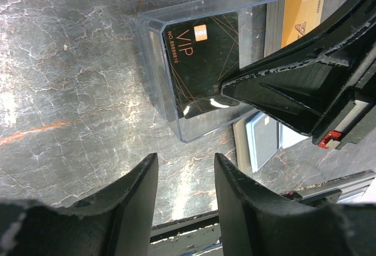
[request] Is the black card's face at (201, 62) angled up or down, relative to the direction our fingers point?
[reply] Up.
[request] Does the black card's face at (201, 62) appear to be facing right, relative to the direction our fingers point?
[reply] Yes.
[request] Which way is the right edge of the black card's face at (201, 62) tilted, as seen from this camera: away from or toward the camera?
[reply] Away from the camera.
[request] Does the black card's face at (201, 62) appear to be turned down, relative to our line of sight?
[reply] Yes.
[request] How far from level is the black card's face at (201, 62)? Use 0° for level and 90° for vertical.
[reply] 9 degrees.
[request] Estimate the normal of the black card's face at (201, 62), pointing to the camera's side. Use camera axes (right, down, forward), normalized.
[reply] x=0.32, y=0.56, z=-0.76
